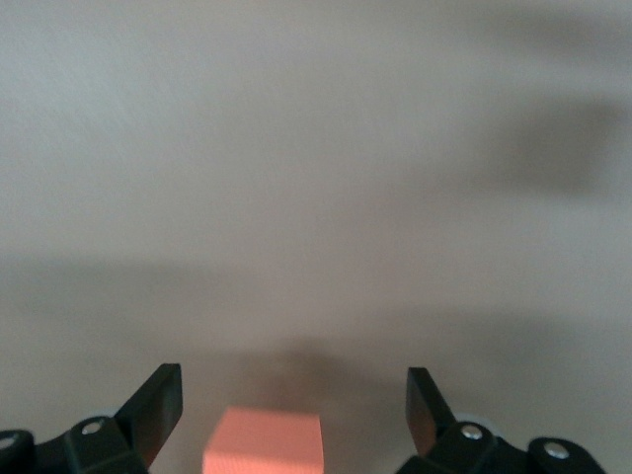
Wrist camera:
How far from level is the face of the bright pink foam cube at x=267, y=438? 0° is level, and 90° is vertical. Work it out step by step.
Normal (right, down, forward): x=0.13, y=-0.99, z=-0.03
Up: x=0.03, y=0.08, z=-1.00
Result: 87°.
